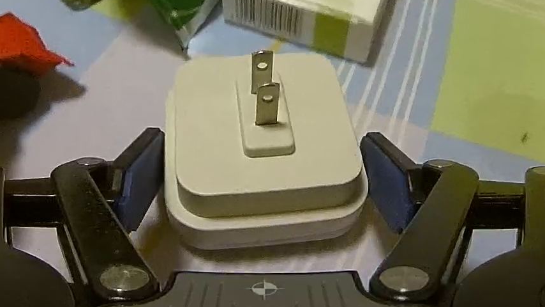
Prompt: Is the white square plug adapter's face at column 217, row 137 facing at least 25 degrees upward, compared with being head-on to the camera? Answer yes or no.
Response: yes

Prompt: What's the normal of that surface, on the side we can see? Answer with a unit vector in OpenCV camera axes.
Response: x=0.04, y=-0.54, z=-0.84

